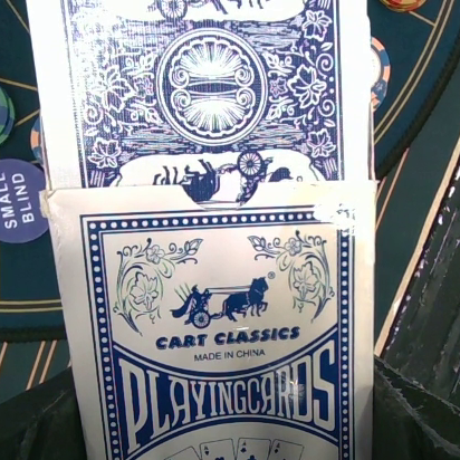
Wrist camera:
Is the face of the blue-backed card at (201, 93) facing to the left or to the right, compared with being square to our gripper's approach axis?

right

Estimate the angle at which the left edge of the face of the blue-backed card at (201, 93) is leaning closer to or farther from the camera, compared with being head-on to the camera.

1 degree closer

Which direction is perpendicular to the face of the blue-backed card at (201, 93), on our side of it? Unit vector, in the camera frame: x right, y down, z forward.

(0.07, 0.08, -0.99)

